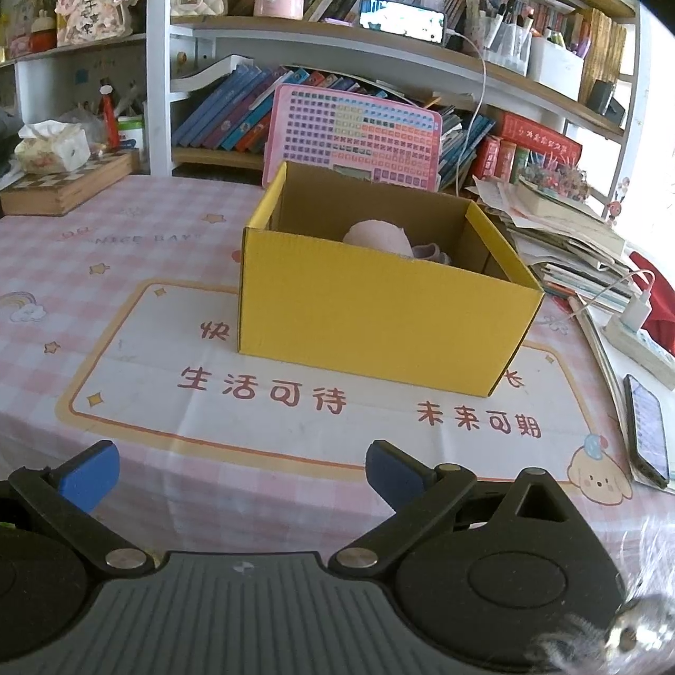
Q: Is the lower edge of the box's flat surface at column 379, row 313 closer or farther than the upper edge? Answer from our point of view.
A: Farther.
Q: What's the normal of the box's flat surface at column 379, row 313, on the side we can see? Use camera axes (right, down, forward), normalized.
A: [-0.03, 0.63, -0.78]
